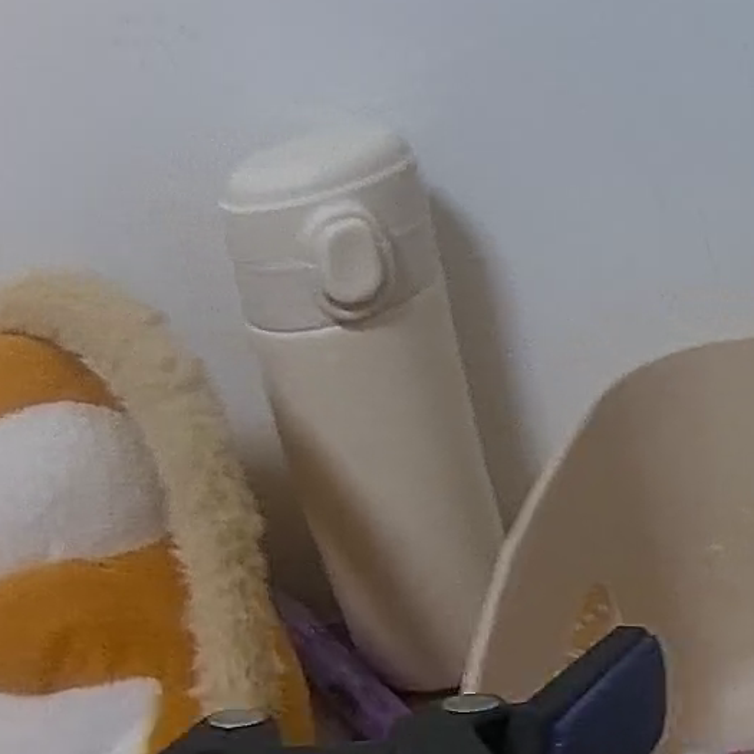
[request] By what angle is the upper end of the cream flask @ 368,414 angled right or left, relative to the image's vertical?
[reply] 13° left.
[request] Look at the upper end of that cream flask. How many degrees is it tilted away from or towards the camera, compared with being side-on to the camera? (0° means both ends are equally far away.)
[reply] 26° towards the camera.
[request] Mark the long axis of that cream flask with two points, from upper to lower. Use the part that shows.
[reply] 316,134 and 444,690
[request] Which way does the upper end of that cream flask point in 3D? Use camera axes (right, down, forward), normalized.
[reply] [-0.20, -0.90, -0.38]
